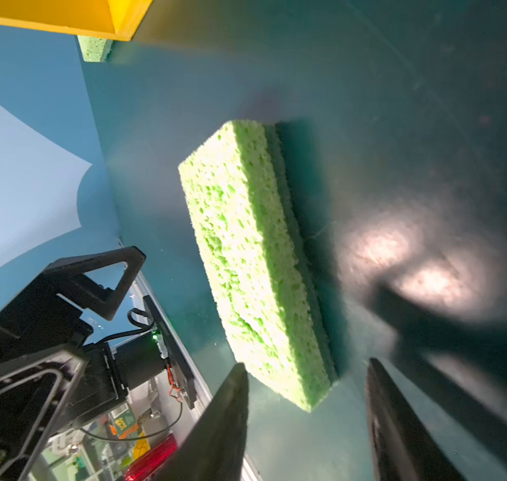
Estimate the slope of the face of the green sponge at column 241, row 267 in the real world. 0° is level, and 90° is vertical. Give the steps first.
Normal (right, down, forward): (-0.80, 0.27, -0.53)
Up: (-0.83, 0.28, -0.48)
Result: 3°
